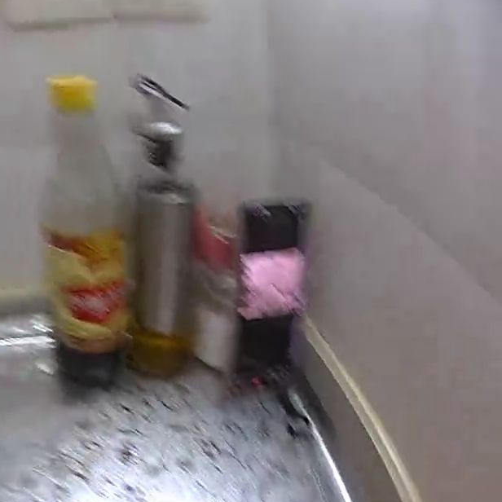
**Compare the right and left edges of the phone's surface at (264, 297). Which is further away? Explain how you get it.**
Normal (right, down, forward): (0.51, 0.28, -0.81)
Result: right

